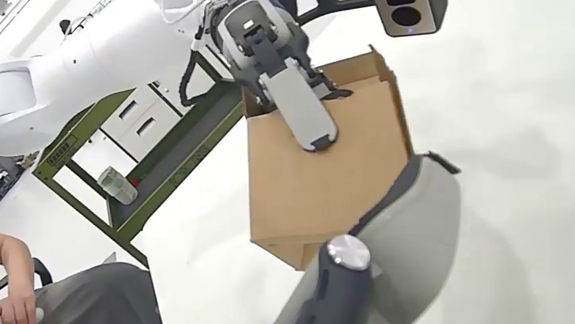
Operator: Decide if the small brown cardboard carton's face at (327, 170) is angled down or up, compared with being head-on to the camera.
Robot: Up.
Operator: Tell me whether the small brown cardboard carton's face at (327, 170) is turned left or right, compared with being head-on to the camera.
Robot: Left.
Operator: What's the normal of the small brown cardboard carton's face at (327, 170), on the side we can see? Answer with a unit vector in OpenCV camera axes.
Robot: [-0.29, -0.39, -0.87]
